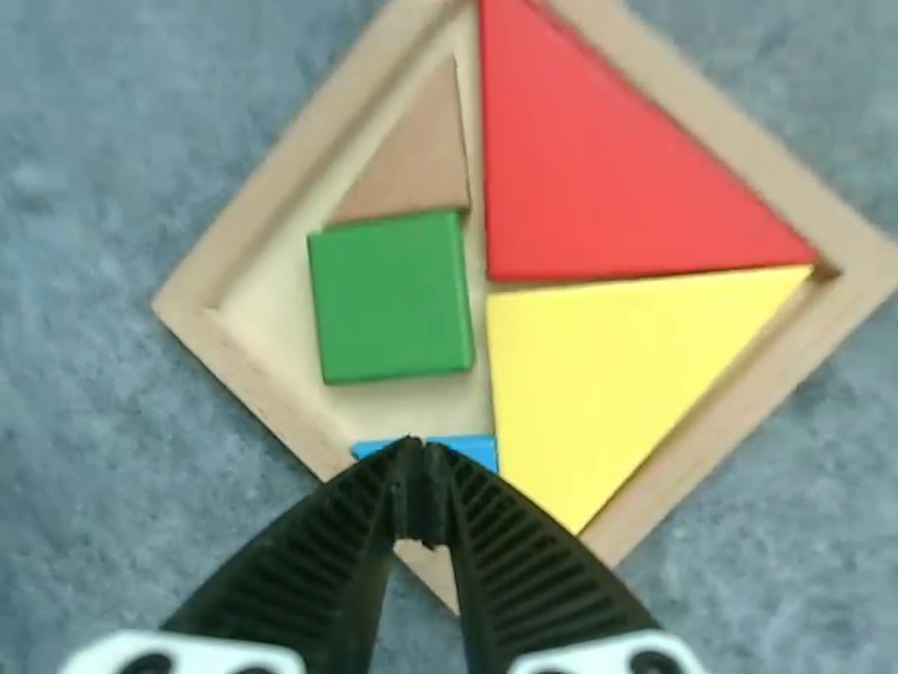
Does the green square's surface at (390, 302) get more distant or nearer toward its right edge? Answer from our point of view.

Nearer

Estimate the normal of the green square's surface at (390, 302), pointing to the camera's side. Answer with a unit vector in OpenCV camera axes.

(-0.18, 0.01, -0.98)

